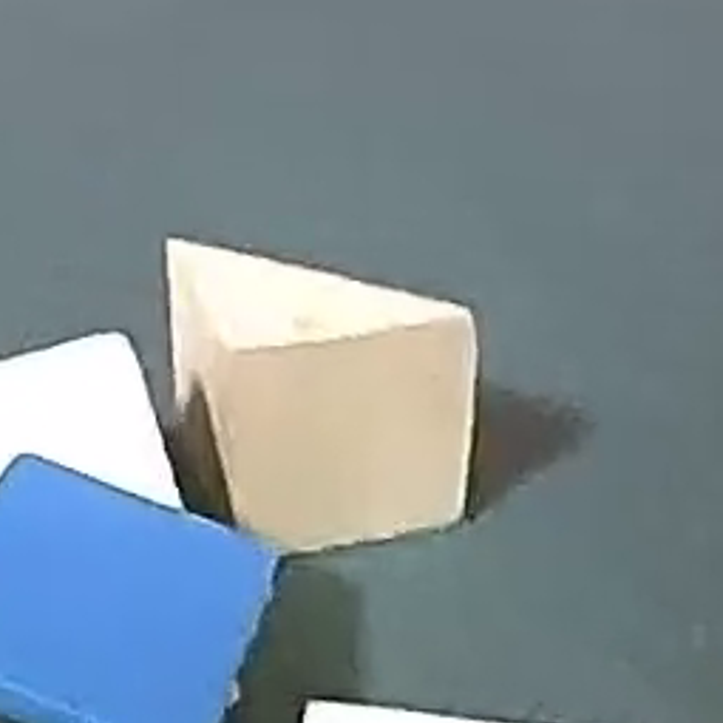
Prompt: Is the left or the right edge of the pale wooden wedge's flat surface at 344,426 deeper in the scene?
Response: The right edge.

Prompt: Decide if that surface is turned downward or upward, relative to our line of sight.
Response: Downward.

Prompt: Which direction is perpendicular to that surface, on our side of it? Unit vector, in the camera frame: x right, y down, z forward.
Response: [0.33, 0.50, -0.80]

